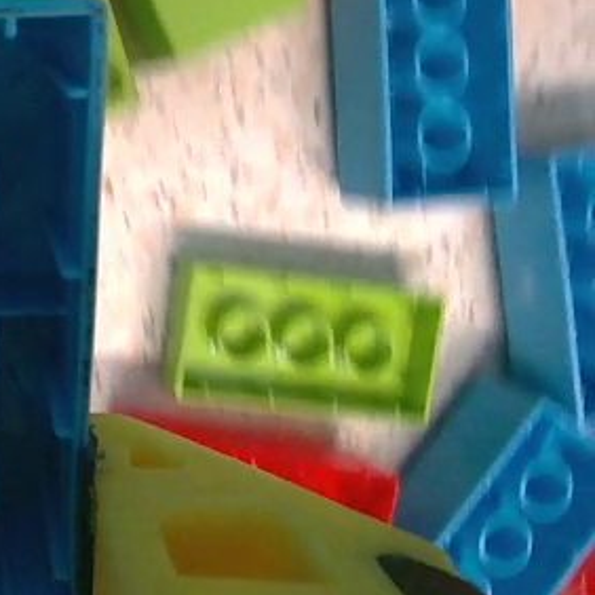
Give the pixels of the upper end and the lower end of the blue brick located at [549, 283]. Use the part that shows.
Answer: [547, 151] and [550, 420]
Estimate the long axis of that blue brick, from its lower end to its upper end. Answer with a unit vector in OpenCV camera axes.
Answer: (0.00, -0.97, -0.26)
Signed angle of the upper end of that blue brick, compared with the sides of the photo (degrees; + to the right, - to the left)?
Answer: -1
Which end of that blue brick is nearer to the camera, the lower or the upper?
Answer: the upper end
